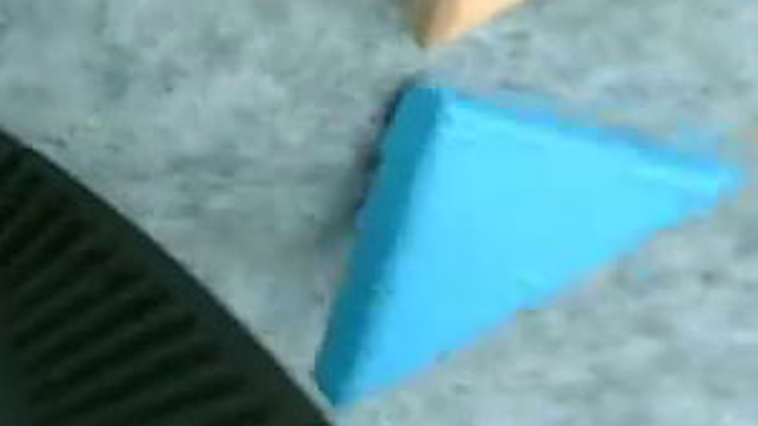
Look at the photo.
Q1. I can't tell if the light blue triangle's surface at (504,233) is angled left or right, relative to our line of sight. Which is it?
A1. Right

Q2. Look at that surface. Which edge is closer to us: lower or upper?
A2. Upper

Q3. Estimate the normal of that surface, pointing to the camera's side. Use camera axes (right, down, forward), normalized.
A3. (0.27, 0.56, -0.79)

